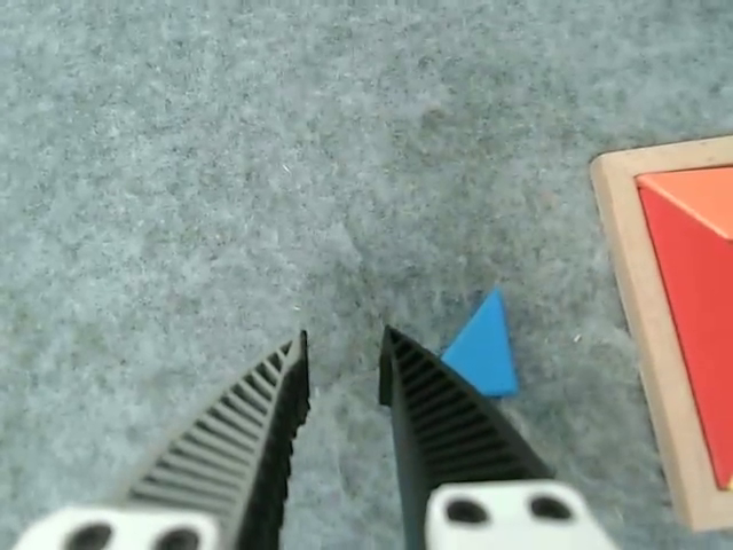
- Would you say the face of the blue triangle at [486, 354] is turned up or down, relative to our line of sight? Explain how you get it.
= Normal (right, down, forward): [-0.06, -0.30, -0.95]
Result: Up.
